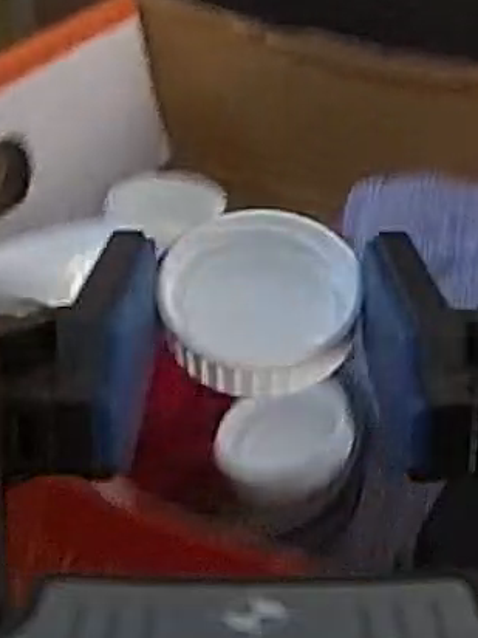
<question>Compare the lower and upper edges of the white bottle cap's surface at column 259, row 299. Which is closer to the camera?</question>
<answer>the lower edge</answer>
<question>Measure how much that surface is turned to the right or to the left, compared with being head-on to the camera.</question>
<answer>2 degrees to the right</answer>
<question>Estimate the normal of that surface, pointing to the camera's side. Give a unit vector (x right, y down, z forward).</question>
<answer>(0.02, -0.42, -0.91)</answer>
